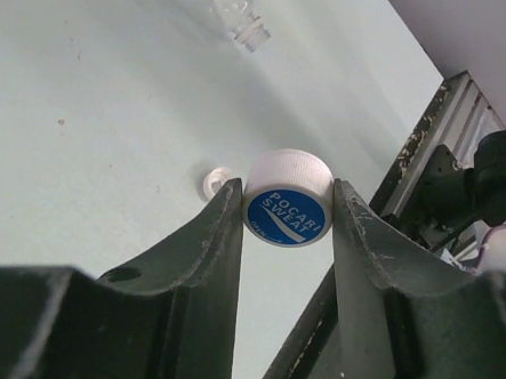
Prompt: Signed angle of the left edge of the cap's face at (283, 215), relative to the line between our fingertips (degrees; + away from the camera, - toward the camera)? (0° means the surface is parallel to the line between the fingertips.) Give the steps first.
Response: Normal (right, down, forward): (-0.16, 0.64, -0.75)
Line between the fingertips: (1.00, 0.00, -0.10)
Result: 5

